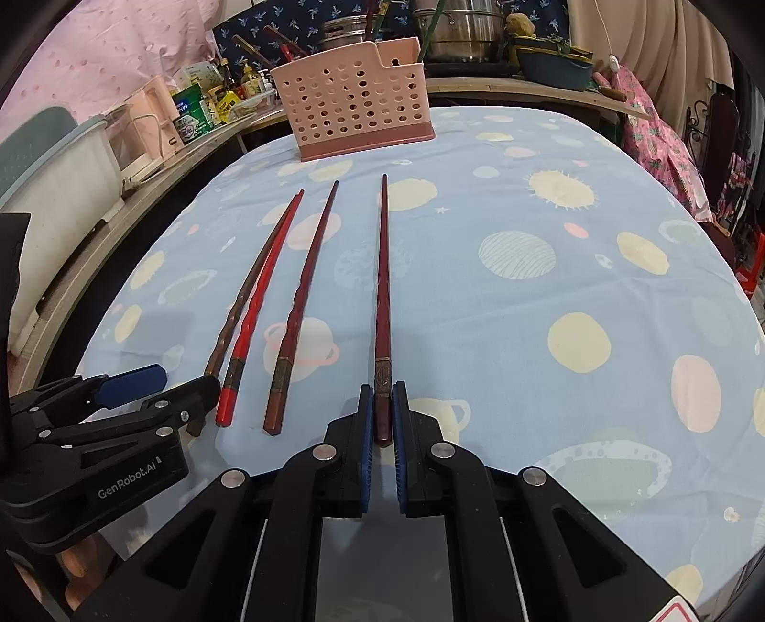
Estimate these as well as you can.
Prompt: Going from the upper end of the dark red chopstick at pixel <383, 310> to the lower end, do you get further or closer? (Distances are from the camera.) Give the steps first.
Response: Ends: lower <382, 446>; upper <384, 174>
Axis, upper to lower (right, down, forward): x=-0.01, y=0.77, z=-0.64
Result: Closer.

